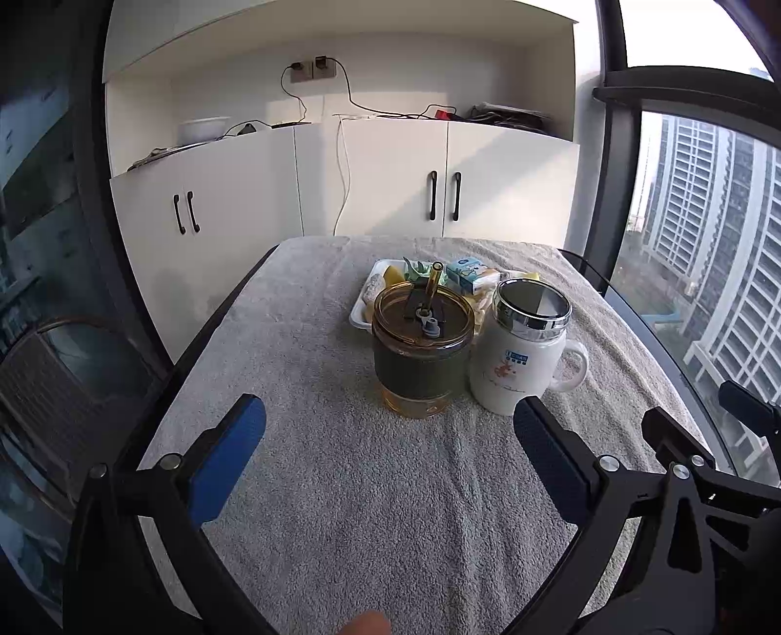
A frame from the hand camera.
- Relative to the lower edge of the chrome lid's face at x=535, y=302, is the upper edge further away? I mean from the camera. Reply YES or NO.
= YES
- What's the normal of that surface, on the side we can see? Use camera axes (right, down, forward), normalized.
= x=0.00, y=-0.80, z=-0.59
